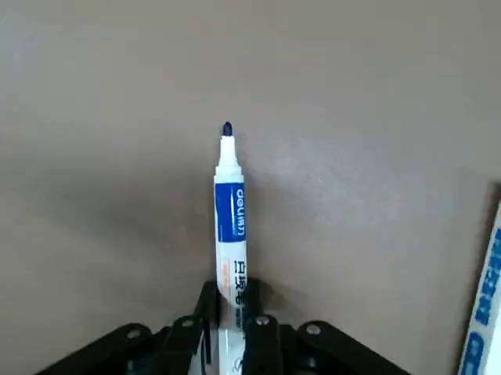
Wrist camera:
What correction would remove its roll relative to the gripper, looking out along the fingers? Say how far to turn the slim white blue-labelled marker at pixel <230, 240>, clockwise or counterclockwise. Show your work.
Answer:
Ends: upper <227, 122>; lower <233, 374>
Axis, lower to upper (right, down, forward): (-0.03, -1.00, 0.03)
Fingers: (0.01, -0.11, 0.99)
Result: turn it clockwise by 1 degree
